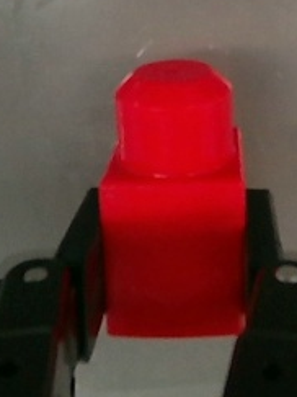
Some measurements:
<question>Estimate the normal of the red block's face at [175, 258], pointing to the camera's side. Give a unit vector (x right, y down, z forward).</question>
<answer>(-0.12, 0.36, -0.92)</answer>
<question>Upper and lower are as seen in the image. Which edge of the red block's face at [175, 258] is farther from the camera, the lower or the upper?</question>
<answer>the lower edge</answer>
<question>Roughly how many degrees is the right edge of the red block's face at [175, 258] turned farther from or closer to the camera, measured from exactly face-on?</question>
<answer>5° closer to the camera</answer>
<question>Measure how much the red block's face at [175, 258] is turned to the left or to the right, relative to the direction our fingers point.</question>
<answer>1° to the left</answer>
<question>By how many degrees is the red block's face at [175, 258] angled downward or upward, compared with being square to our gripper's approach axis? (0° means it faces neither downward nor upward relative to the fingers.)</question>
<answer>0°</answer>
